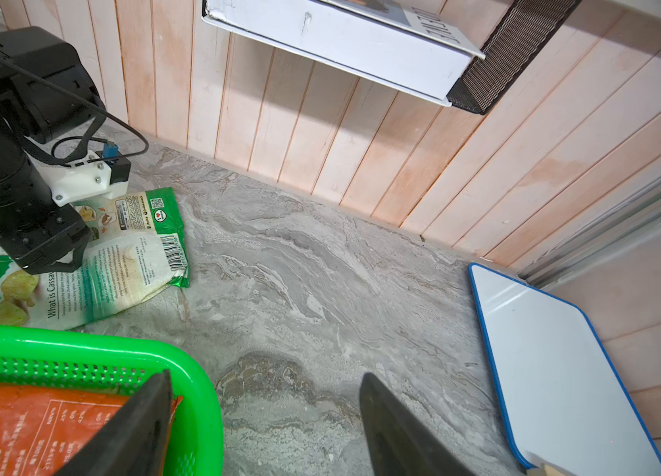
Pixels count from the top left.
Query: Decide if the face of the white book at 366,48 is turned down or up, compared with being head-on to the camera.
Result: Down
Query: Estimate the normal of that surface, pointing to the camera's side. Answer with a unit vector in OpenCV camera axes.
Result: [-0.06, 0.70, -0.71]
